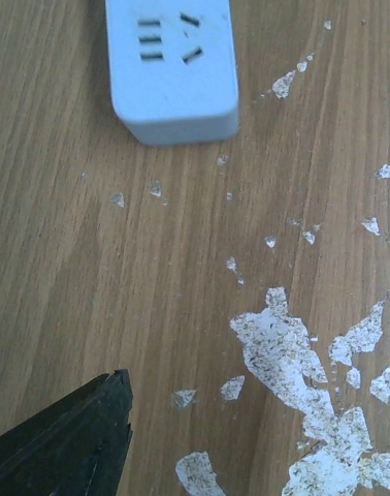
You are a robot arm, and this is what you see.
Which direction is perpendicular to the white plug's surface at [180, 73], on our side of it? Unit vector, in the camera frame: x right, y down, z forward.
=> [-0.13, -0.12, -0.98]
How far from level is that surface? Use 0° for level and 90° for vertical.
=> 1°
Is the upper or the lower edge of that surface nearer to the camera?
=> lower
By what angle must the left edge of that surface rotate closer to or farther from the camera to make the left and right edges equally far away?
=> turn it 9° closer to the camera
